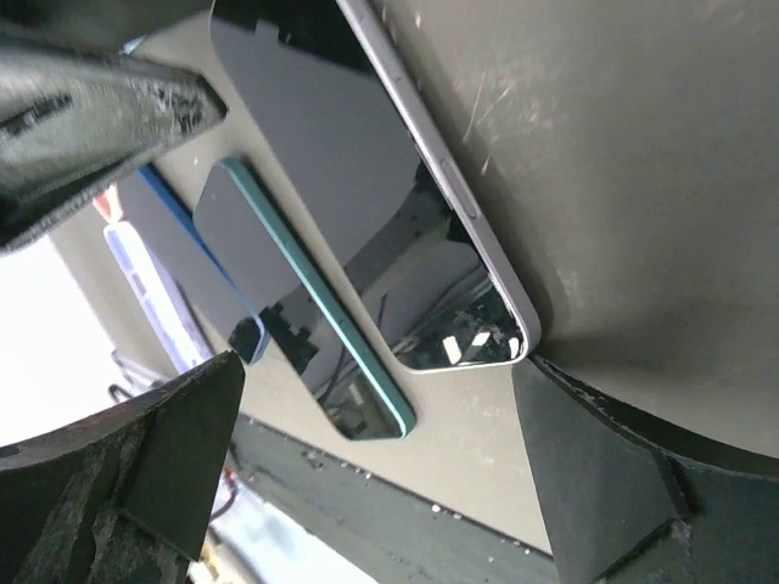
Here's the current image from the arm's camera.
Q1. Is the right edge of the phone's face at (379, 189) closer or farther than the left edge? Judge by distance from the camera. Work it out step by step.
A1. Normal (right, down, forward): (-0.67, 0.46, -0.58)
Result: closer

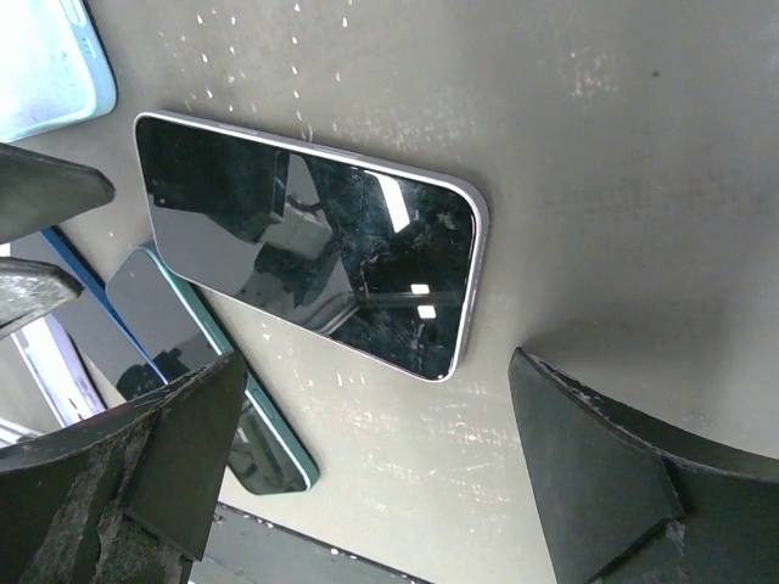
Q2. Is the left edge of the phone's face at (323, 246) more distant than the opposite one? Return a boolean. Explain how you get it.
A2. Normal (right, down, forward): (-0.50, 0.42, -0.76)
Result: true

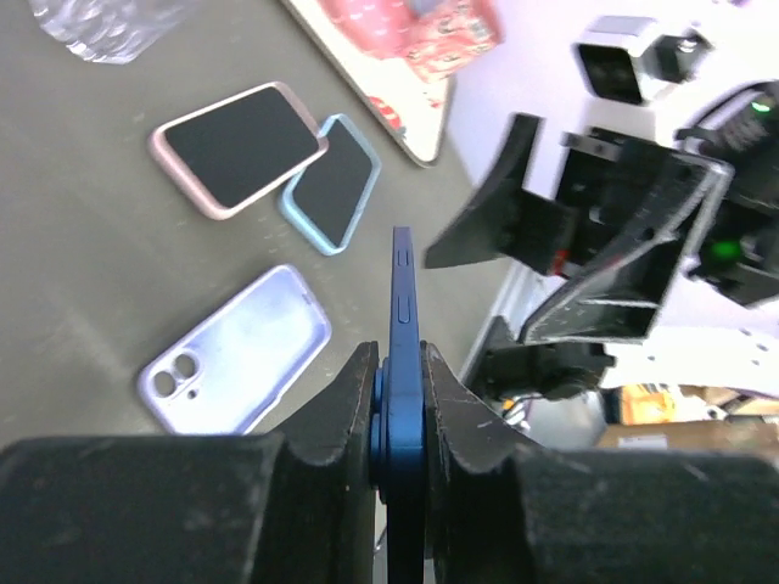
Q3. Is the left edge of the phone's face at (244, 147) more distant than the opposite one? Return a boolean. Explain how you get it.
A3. Normal (right, down, forward): (0.71, -0.30, -0.63)
Result: false

